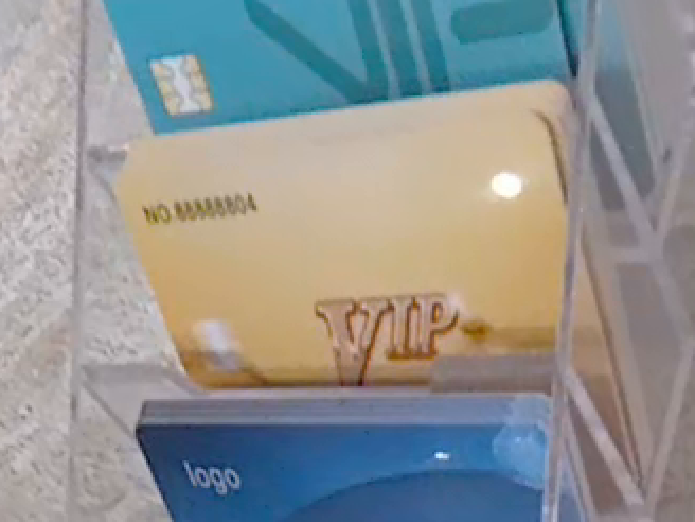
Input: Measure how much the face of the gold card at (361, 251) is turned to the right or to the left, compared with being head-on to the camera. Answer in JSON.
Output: {"direction": "left", "degrees": 37}
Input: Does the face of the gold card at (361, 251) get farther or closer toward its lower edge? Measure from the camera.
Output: Farther
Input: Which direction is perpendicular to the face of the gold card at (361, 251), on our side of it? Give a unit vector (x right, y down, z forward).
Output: [-0.55, 0.39, -0.73]
